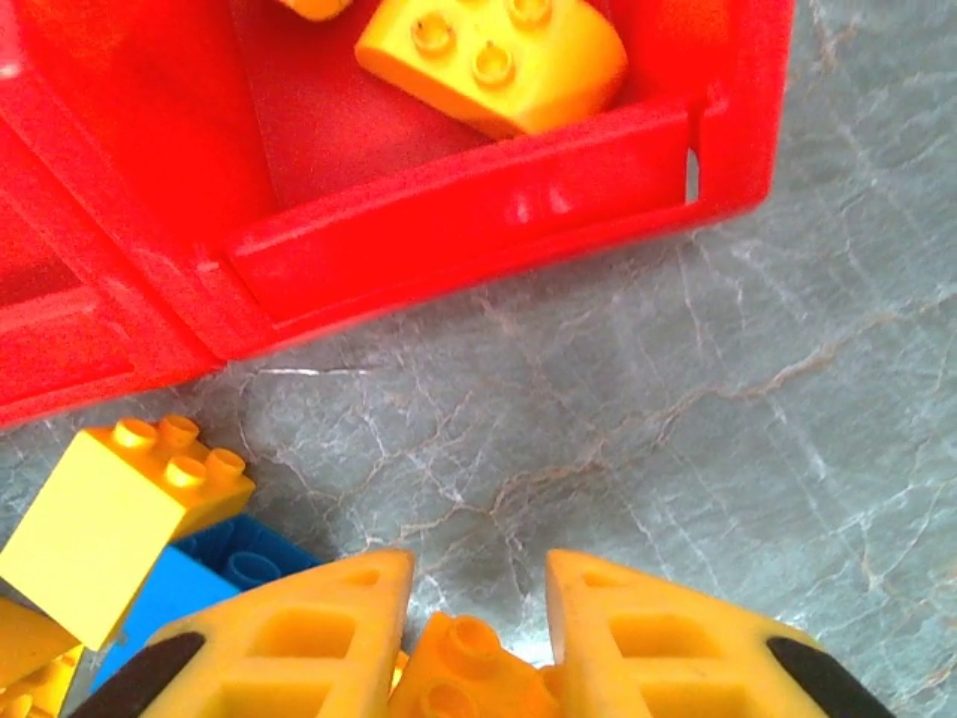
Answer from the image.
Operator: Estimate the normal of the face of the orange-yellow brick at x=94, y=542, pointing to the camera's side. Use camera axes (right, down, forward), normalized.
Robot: (-0.13, -0.04, -0.99)
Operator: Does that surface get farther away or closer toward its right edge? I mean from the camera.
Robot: Closer
